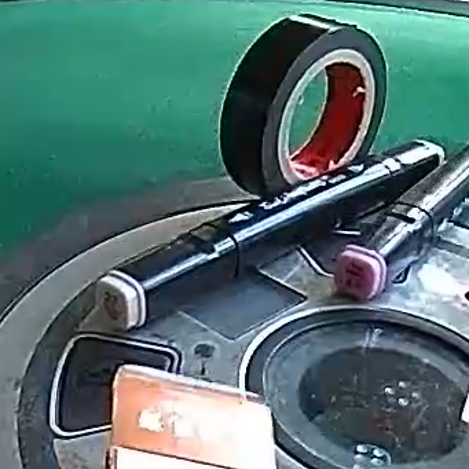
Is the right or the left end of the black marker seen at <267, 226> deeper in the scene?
right
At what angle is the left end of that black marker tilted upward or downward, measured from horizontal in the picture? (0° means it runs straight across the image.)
24° down
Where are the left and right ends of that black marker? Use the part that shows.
<93, 308> and <444, 154>
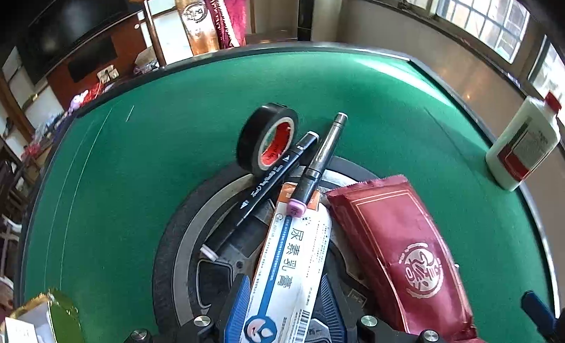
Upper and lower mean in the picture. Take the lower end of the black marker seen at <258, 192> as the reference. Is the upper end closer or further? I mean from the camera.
further
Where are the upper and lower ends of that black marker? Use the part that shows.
<315, 132> and <204, 255>
